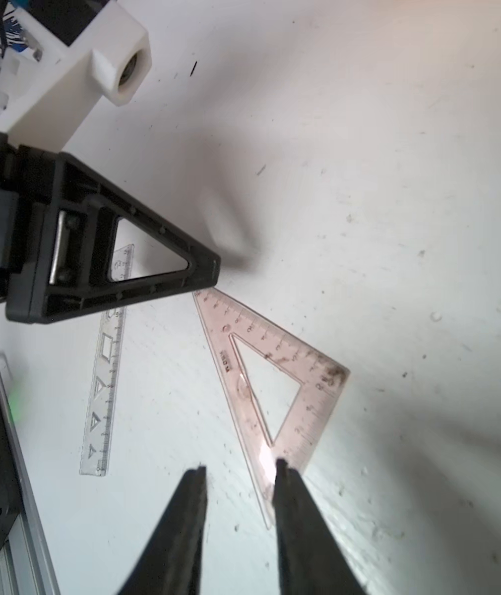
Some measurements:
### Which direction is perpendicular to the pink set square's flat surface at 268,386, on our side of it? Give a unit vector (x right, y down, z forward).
(-0.57, -0.26, -0.78)

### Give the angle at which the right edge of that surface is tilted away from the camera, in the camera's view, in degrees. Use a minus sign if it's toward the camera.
-32

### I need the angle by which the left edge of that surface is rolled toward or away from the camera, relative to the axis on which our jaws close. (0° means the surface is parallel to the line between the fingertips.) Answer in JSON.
{"direction": "away", "degrees": 37}

